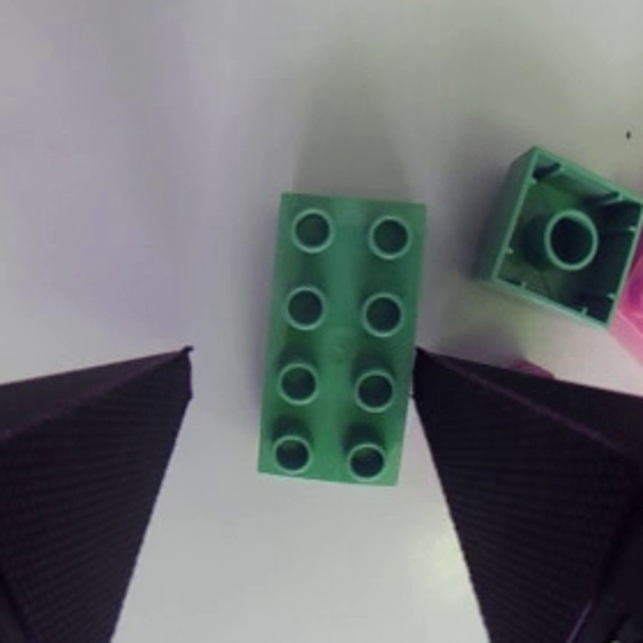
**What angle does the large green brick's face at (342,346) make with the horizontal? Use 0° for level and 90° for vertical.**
1 degree

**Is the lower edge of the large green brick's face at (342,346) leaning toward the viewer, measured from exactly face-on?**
no

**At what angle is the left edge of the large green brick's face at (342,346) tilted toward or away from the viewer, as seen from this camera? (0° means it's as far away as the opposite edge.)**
away from the viewer by 2 degrees

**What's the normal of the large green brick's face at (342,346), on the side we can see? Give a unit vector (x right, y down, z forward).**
(-0.07, 0.10, -0.99)

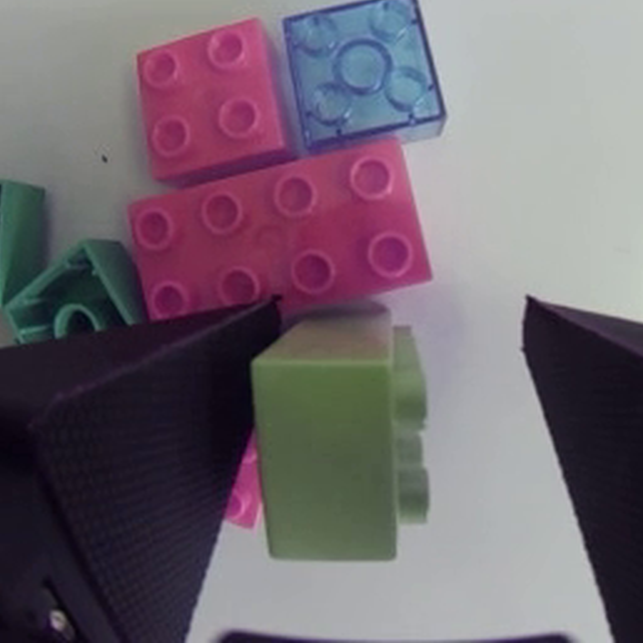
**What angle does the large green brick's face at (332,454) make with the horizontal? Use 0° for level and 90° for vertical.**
1 degree

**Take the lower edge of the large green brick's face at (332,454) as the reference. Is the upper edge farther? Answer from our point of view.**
no

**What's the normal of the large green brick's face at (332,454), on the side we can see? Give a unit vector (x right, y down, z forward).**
(-0.12, 0.15, -0.98)

